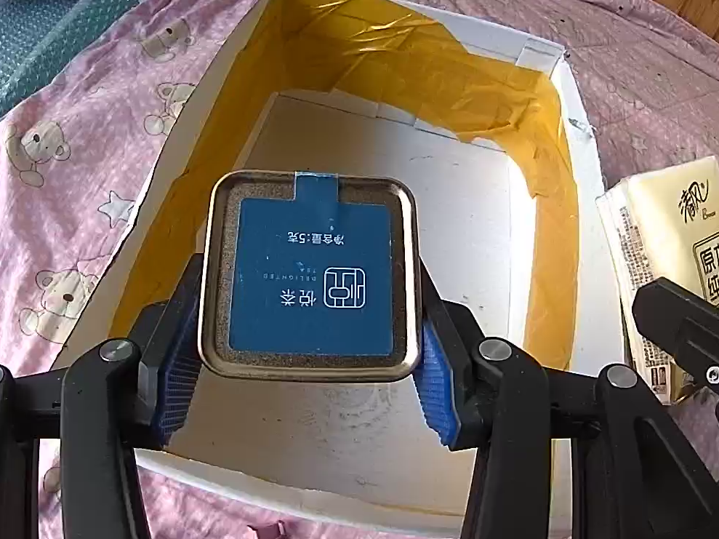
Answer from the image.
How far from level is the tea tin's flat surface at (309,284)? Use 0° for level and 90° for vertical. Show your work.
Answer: Normal (right, down, forward): [0.17, -0.19, -0.97]
Up: [0.17, -0.40, -0.90]
Result: 13°
